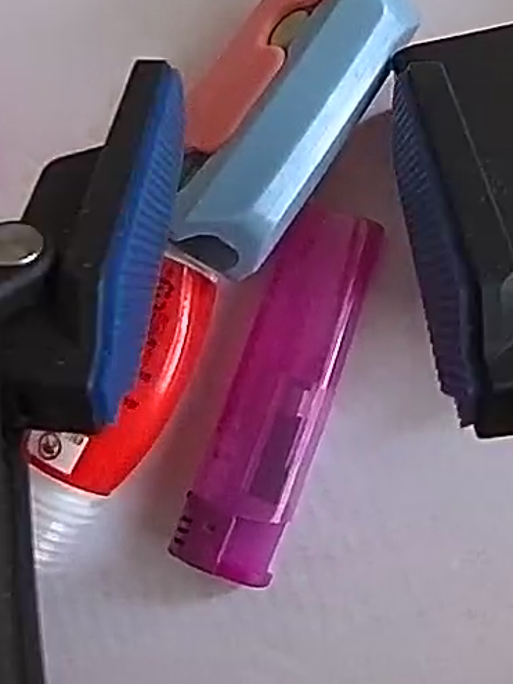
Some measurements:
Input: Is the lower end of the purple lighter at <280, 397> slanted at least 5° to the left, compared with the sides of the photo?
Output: Yes.
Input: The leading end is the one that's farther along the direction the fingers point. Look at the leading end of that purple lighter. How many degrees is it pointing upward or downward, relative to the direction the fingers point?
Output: 38° upward.
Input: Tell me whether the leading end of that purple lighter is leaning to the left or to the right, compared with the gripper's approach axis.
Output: To the right.
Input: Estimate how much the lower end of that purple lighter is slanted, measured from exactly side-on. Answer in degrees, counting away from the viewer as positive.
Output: -1
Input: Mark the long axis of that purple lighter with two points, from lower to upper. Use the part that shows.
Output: <214, 576> and <341, 211>
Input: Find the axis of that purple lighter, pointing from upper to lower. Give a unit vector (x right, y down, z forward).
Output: (-0.31, 0.95, -0.07)
